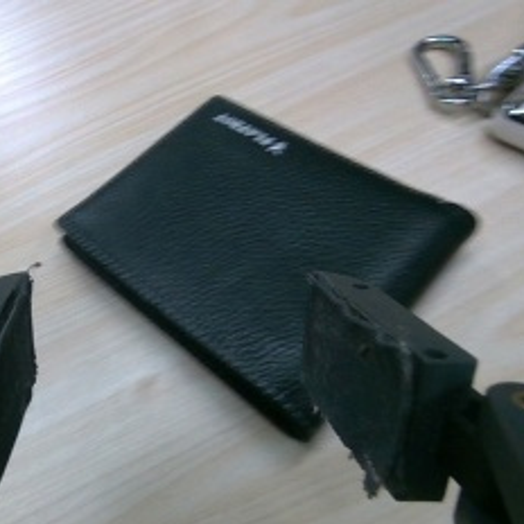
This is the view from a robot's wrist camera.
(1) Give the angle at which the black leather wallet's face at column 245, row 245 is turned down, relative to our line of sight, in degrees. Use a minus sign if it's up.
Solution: -30
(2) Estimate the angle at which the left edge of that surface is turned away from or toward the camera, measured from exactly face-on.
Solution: Toward by 4 degrees
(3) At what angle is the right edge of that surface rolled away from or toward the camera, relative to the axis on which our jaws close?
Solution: Toward by 8 degrees
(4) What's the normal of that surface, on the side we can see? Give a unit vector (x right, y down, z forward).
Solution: (0.10, -0.47, -0.88)
